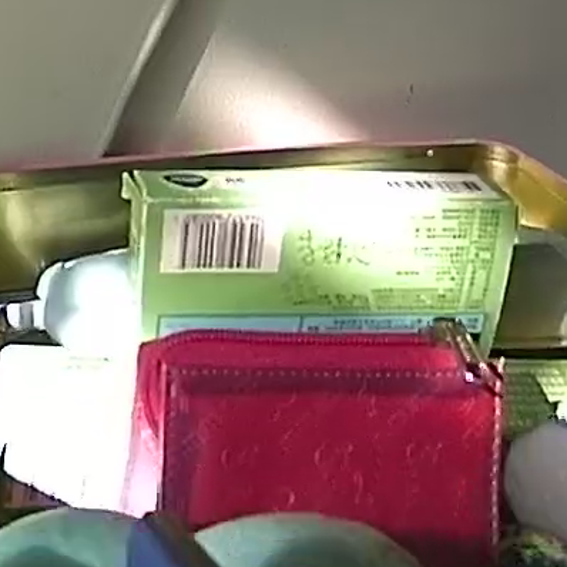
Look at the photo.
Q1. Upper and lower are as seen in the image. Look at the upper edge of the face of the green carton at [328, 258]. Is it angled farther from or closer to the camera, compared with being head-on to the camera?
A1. Closer.

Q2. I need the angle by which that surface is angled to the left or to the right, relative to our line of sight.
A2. Right by 18°.

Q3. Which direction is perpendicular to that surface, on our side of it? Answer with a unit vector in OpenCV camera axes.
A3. x=0.26, y=0.30, z=-0.92

